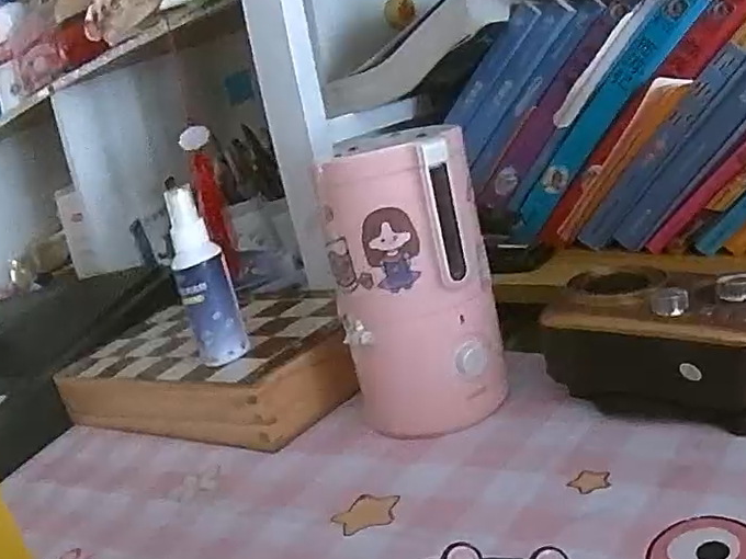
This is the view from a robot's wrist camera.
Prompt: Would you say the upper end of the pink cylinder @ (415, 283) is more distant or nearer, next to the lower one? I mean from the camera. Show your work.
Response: Ends: upper (383, 135); lower (451, 431)
Axis, lower to upper (right, down, forward): [-0.25, -0.94, -0.24]
Result: Nearer

